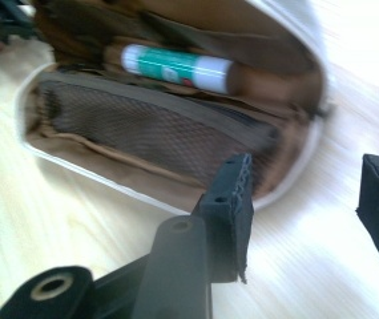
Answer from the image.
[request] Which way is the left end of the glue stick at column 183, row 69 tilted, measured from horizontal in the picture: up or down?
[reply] Up.
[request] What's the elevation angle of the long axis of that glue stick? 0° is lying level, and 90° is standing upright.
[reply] 2°.
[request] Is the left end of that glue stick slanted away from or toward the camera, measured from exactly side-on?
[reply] Away.
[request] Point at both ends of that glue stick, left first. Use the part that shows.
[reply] column 121, row 57 and column 238, row 80
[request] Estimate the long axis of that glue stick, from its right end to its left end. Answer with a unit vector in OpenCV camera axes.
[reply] x=-0.75, y=-0.27, z=0.60
